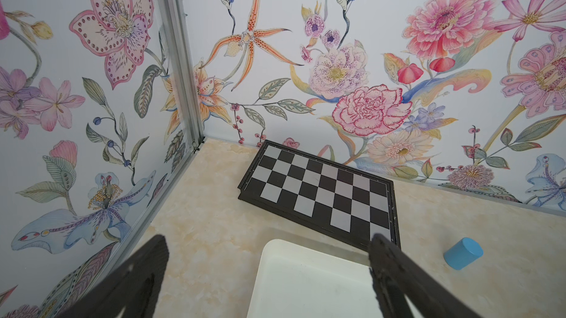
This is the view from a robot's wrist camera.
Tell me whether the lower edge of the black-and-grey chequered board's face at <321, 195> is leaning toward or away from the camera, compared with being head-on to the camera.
Toward.
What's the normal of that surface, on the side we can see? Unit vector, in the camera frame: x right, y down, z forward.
[0.11, -0.69, -0.72]
